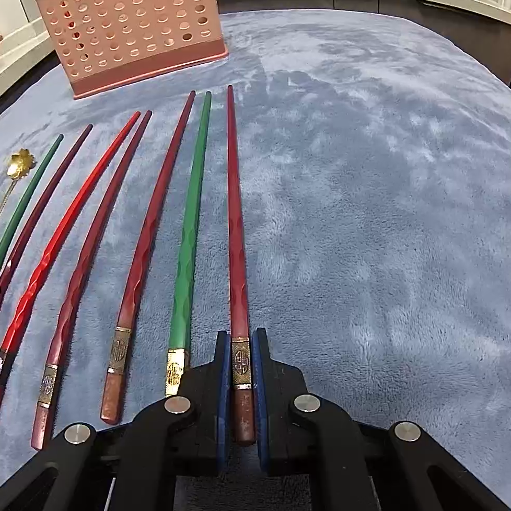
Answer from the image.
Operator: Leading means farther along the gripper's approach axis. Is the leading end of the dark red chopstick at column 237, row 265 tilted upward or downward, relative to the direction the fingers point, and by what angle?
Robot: 40 degrees upward.
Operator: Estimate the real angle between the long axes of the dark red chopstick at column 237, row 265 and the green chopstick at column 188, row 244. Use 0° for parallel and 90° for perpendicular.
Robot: 2 degrees.
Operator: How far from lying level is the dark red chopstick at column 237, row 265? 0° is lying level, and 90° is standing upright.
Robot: 1 degree.
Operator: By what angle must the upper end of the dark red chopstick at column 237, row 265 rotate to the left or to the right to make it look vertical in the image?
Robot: Turn it 2 degrees to the right.
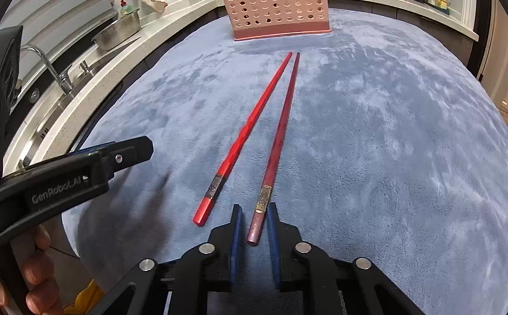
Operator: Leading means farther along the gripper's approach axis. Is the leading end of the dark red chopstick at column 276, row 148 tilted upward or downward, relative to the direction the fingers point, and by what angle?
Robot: 43 degrees upward.
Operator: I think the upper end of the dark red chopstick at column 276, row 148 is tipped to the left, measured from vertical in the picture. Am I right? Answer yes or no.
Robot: No.
